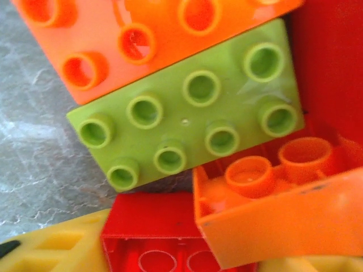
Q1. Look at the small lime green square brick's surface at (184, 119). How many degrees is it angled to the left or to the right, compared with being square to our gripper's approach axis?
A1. 1° left

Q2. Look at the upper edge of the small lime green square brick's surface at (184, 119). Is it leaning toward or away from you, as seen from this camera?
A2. Toward

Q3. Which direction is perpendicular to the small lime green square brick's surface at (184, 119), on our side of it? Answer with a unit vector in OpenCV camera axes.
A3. [-0.02, 0.40, -0.91]

